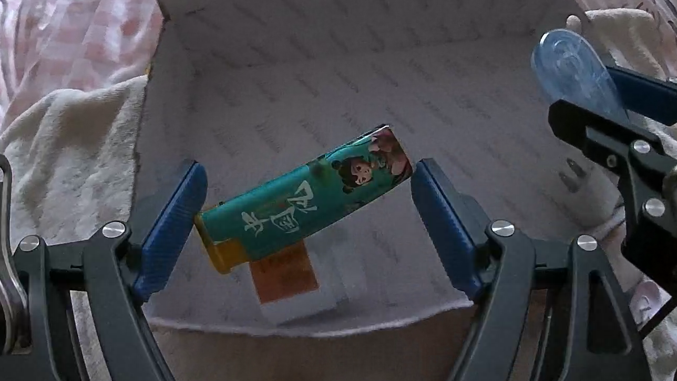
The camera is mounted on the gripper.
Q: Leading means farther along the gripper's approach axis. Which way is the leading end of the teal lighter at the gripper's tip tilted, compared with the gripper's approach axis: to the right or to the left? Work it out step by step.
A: Ends: right (400, 145); left (206, 250)
Axis, left to right (right, down, forward): x=0.85, y=-0.50, z=0.18
Fingers: x=-0.09, y=-0.58, z=0.81
Result: right
